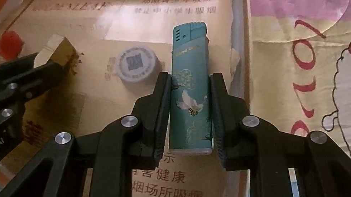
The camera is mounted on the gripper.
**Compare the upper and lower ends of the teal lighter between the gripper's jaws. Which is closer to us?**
Lower

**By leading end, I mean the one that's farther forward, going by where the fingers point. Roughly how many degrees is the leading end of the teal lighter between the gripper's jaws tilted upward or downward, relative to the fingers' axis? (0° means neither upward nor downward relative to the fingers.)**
Up by 35°

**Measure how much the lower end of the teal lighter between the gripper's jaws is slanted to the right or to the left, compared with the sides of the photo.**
Right by 2°

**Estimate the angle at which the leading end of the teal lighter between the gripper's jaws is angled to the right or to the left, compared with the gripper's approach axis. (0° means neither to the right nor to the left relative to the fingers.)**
Left by 2°

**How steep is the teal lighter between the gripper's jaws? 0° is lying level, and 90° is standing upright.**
1°

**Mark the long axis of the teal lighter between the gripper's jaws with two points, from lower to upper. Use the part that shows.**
(192, 154) and (188, 22)

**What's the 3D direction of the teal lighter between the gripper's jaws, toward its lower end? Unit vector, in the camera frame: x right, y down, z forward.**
[-0.01, 0.94, -0.35]

